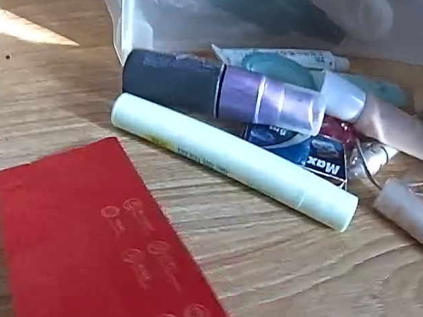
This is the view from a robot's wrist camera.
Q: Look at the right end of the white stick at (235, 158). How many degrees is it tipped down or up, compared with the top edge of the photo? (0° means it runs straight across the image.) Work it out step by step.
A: Ends: right (352, 217); left (113, 106)
Result: Down by 25°
